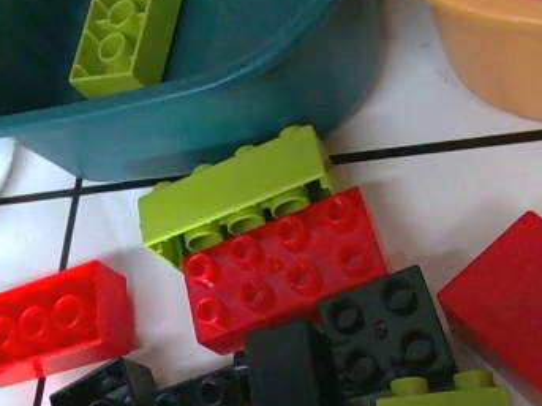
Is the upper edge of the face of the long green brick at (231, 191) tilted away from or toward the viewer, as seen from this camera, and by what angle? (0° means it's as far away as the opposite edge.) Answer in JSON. {"direction": "away", "degrees": 28}
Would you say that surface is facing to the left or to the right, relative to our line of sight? left
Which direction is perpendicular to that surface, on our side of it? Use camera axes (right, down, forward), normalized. (-0.36, -0.41, -0.84)
